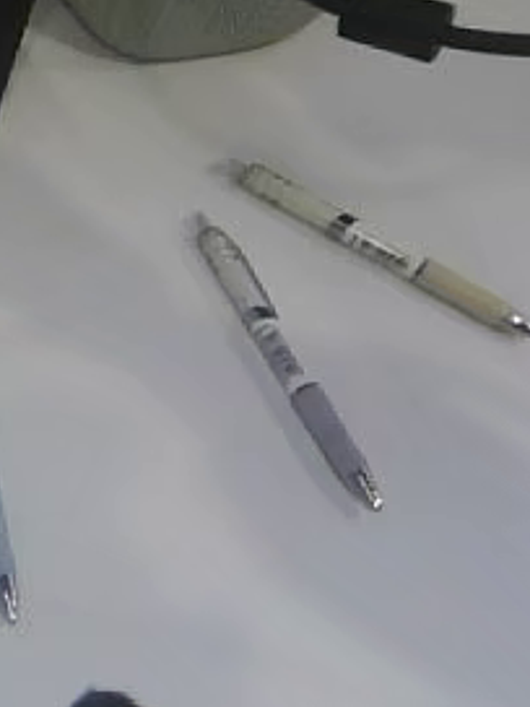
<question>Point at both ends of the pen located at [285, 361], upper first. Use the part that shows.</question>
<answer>[199, 215] and [374, 512]</answer>
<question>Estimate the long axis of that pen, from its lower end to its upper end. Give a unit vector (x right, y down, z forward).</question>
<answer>x=-0.44, y=-0.78, z=0.44</answer>
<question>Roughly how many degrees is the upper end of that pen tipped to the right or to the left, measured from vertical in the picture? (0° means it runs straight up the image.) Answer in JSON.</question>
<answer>{"direction": "left", "degrees": 31}</answer>
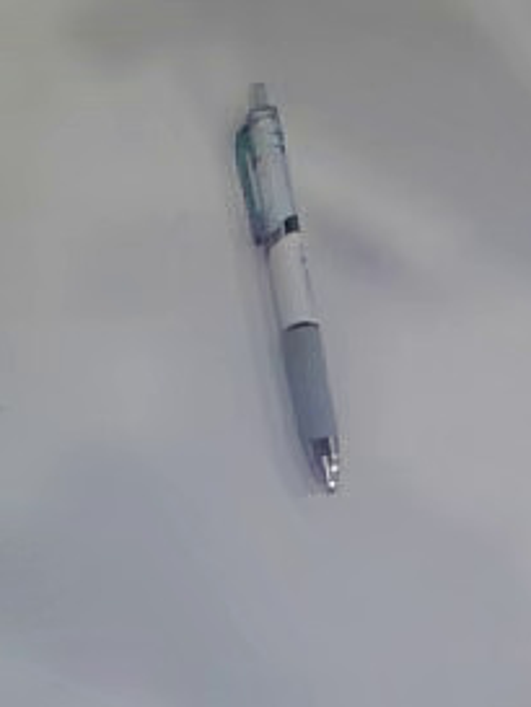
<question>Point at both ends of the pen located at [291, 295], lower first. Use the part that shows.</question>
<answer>[331, 491] and [248, 88]</answer>
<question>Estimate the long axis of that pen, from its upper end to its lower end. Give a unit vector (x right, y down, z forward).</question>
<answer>x=0.19, y=0.87, z=-0.45</answer>
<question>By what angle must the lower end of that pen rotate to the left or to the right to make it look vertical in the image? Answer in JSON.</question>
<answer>{"turn": "left", "degrees": 12}</answer>
